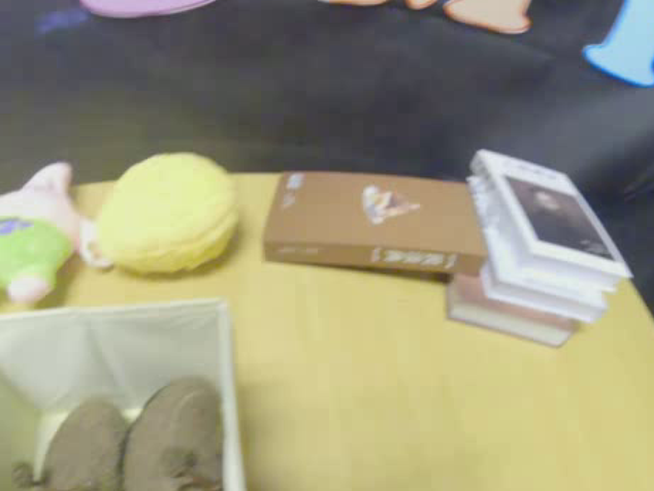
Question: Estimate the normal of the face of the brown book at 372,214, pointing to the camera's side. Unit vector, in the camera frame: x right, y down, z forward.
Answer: [0.03, -0.76, -0.65]

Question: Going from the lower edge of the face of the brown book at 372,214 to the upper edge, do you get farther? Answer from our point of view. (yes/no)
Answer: yes

